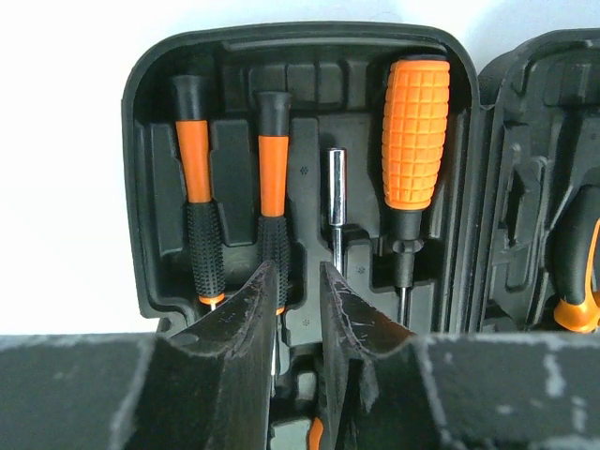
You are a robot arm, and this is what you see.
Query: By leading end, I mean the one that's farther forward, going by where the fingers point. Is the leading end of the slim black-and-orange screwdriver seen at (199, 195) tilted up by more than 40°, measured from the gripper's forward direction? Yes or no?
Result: yes
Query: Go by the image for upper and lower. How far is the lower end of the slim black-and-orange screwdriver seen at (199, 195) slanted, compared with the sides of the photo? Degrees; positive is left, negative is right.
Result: -6
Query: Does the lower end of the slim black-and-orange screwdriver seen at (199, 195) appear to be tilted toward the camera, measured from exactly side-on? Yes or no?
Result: no
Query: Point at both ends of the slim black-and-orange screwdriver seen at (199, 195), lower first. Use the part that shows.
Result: (212, 309) and (186, 75)
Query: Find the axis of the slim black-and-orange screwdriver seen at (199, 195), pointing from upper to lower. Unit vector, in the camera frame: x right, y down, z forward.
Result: [0.03, 0.95, 0.31]
